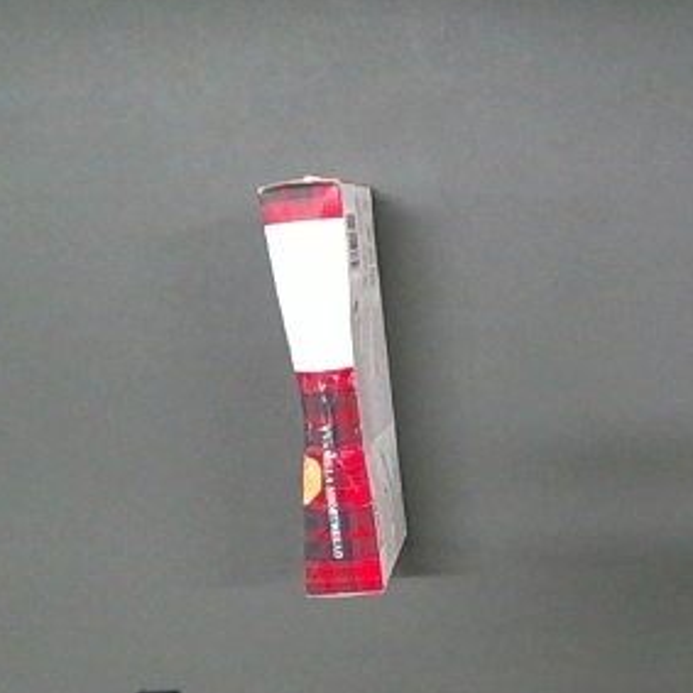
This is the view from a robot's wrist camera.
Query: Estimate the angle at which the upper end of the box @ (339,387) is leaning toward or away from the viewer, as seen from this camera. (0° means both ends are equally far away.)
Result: Toward the viewer by 25°
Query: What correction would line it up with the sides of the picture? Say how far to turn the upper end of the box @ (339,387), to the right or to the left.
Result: Turn it to the right by 7°
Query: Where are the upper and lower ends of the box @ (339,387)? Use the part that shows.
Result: (313,177) and (364,593)
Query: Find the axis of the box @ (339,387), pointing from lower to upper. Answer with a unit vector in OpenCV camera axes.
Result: [-0.10, -0.93, -0.36]
